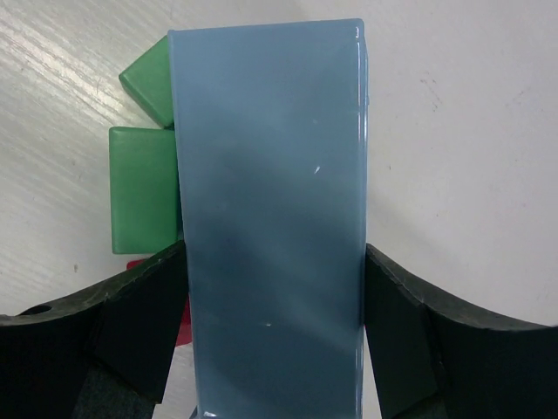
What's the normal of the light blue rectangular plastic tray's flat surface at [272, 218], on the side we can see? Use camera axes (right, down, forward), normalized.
[-0.12, 0.17, -0.98]
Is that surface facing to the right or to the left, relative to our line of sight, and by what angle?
8 deg left.
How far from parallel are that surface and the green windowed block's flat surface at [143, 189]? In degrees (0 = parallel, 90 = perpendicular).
27 deg.
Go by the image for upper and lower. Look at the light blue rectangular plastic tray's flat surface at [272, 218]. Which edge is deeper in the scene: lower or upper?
Lower.
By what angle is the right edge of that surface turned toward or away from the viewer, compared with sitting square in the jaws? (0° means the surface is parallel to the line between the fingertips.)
5 deg toward.
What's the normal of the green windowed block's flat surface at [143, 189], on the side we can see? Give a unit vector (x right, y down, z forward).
[0.34, 0.17, -0.92]
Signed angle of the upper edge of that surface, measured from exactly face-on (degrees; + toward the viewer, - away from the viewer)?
7
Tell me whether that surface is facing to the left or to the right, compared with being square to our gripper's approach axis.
Right.
